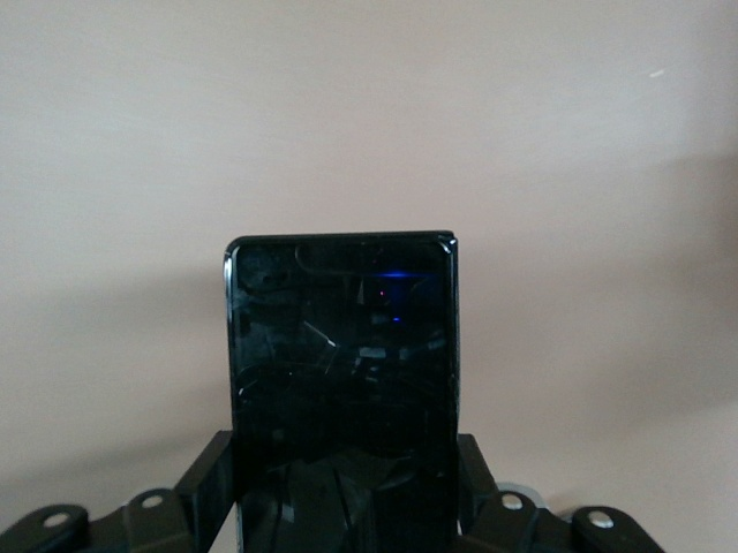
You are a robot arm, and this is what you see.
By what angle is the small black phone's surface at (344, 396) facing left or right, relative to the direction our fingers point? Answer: left by 6 degrees
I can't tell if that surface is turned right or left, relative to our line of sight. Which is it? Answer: left
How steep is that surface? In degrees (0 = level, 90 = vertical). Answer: 25 degrees
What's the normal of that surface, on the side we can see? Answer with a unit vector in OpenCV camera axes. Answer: (-0.12, 0.06, -0.99)
